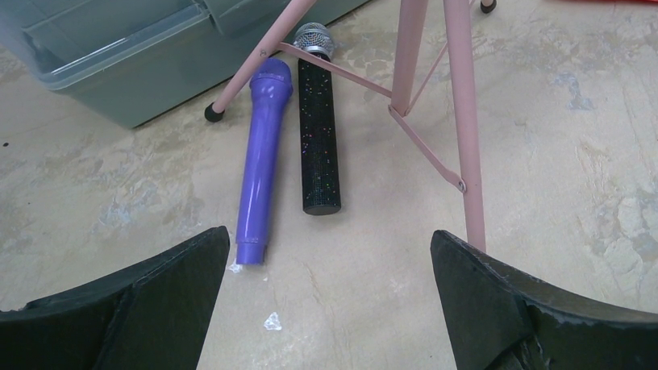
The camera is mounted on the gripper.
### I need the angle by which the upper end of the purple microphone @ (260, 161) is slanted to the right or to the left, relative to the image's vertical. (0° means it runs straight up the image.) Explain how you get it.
Ends: upper (275, 58); lower (247, 264)
Result: right by 8°

